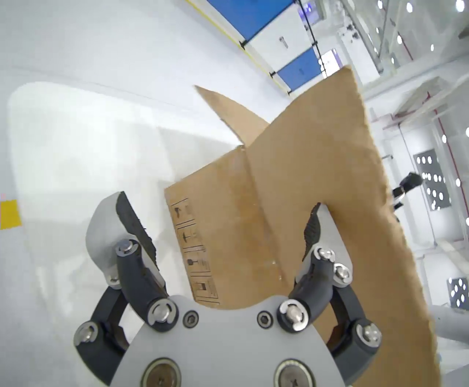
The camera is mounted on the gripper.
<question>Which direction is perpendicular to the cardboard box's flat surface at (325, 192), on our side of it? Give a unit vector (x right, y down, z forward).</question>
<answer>x=-0.72, y=0.11, z=-0.68</answer>
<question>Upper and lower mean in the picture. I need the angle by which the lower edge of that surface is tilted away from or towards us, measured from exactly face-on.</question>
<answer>7° away from us</answer>
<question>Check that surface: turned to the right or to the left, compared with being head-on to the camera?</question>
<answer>to the left</answer>
